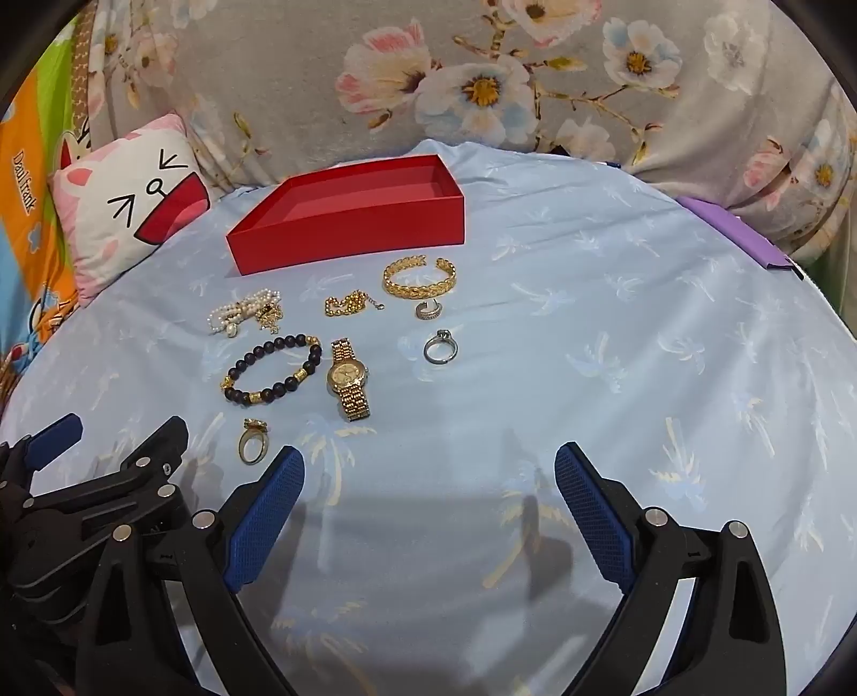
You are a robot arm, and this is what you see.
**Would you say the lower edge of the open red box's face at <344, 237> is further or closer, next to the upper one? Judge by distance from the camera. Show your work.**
Normal (right, down, forward): x=0.08, y=0.68, z=-0.73
Result: further

